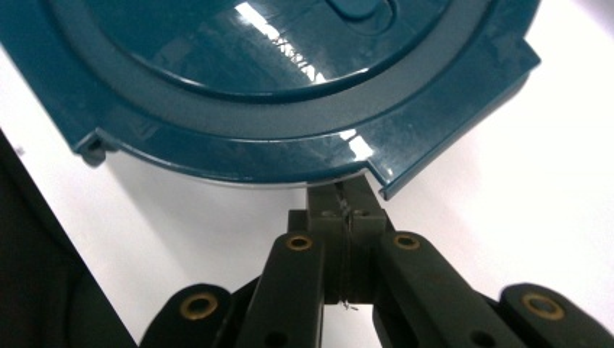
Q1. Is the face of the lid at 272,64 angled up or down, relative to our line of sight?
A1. up

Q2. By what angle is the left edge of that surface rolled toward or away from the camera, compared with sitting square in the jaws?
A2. away from the camera by 1 degree

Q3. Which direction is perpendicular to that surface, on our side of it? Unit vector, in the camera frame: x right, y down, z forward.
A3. (-0.01, -0.14, -0.99)

